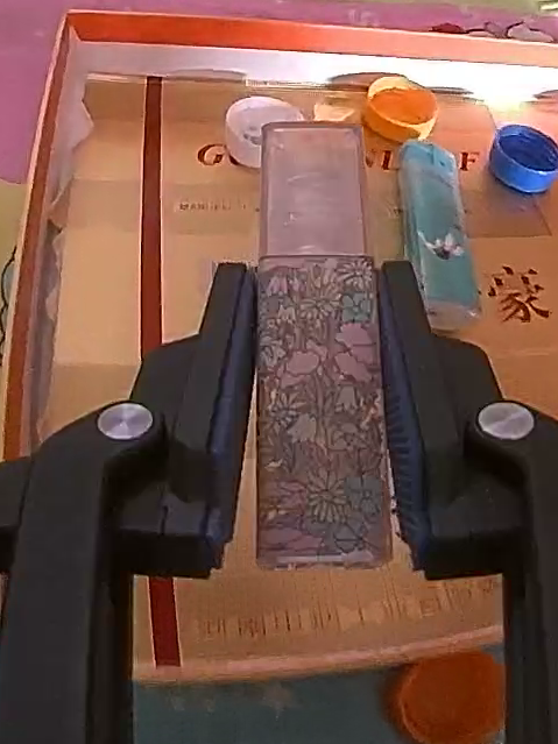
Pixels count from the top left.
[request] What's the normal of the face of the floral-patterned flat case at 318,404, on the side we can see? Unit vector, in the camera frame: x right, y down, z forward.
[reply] x=0.06, y=-0.30, z=-0.95
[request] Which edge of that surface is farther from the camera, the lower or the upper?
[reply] Upper
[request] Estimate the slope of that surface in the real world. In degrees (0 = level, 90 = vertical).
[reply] 10°
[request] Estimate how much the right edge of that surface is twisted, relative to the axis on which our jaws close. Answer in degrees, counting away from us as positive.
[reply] 5
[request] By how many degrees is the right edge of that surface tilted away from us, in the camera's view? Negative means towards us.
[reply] 6
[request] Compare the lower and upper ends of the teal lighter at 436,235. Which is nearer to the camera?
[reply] Lower
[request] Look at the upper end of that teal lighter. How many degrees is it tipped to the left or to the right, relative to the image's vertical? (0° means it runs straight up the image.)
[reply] Left by 10°
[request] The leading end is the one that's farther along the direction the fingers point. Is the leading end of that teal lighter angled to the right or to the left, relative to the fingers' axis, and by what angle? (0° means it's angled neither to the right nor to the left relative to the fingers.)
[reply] 0°
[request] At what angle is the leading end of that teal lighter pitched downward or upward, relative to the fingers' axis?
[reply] Up by 22°
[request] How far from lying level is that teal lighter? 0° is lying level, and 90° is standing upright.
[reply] 5°
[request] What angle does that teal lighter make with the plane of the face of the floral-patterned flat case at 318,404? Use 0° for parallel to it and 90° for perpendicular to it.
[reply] 13°
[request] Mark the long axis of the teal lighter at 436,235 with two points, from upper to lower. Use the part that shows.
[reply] 420,139 and 452,330
